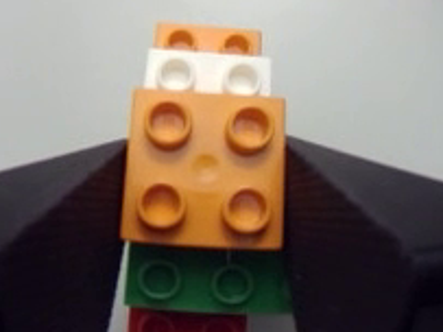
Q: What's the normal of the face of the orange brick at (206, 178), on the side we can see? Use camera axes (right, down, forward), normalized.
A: [0.04, -0.13, -0.99]
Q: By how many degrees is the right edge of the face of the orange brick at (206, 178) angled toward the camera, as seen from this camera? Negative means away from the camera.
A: -1
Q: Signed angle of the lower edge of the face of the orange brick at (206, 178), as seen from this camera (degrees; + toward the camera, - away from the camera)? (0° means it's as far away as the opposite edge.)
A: 6
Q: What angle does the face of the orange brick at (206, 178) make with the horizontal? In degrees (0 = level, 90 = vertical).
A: 3 deg
